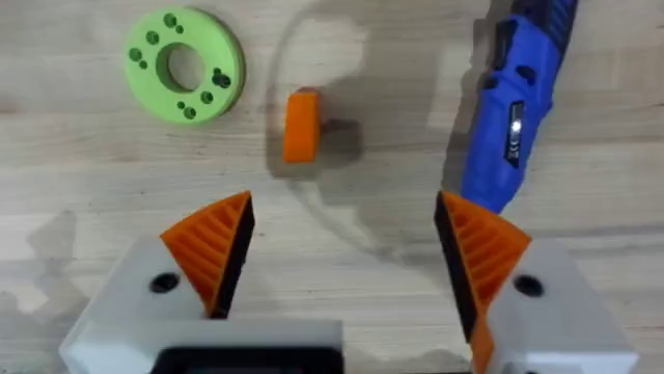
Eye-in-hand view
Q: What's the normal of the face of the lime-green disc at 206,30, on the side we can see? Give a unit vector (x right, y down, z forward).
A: x=-0.02, y=0.29, z=-0.96
